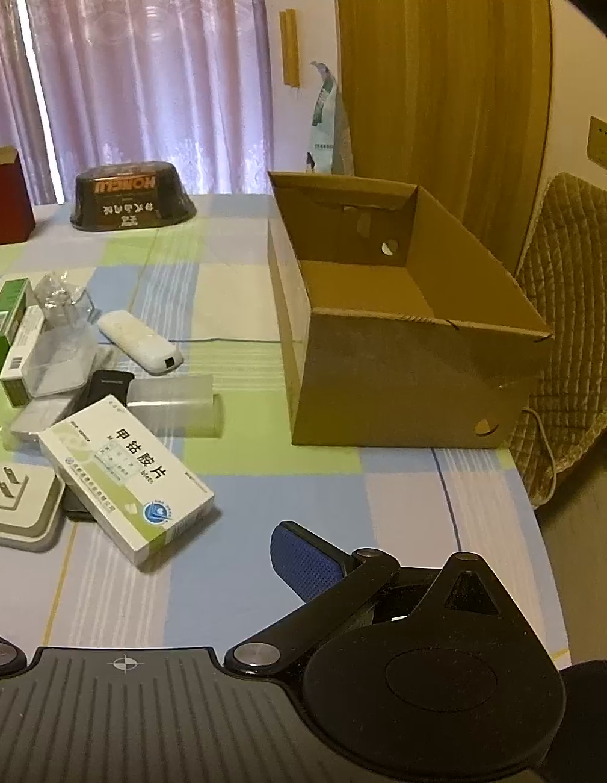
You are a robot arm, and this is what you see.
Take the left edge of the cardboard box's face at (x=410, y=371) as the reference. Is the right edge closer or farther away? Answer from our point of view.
Farther away.
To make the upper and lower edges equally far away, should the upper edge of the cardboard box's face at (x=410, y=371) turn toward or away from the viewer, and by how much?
Turn it away from the viewer by 42°.
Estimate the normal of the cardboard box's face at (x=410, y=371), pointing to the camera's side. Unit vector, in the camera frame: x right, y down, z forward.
(0.09, 0.68, -0.73)
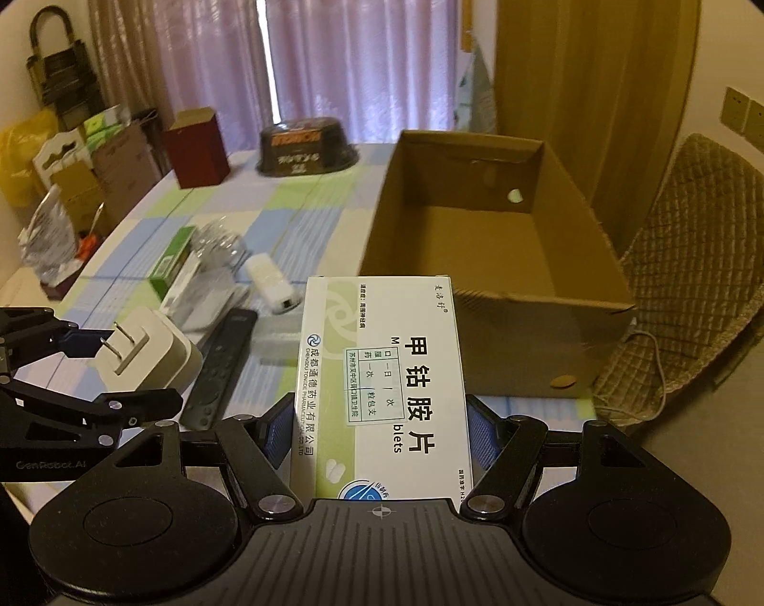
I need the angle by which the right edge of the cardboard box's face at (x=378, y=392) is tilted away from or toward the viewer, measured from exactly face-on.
0°.
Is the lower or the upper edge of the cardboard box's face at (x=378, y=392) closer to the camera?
Lower.
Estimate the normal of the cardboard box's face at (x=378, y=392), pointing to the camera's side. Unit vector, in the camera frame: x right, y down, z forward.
(0.01, -0.54, -0.84)
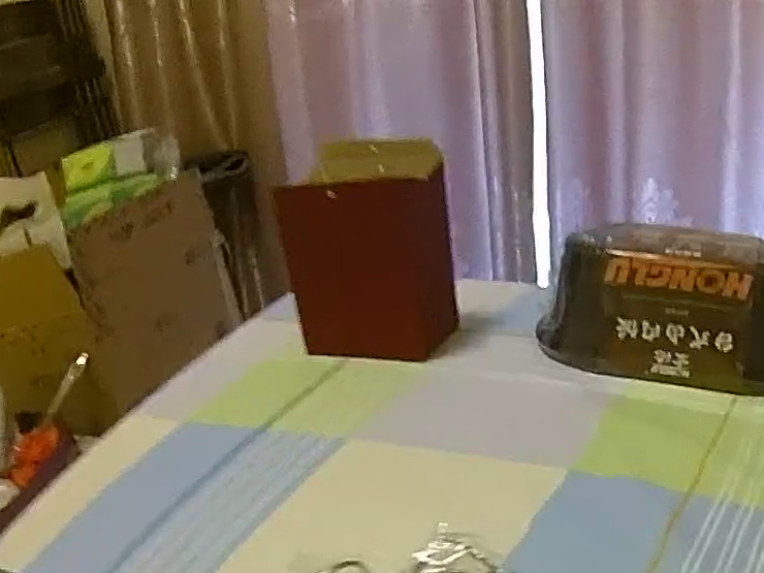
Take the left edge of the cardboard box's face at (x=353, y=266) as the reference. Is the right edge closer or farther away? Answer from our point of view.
Closer.
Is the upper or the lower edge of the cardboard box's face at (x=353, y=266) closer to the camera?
Upper.
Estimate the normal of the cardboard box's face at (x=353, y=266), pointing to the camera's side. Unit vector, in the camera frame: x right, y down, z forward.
(-0.40, 0.39, -0.83)
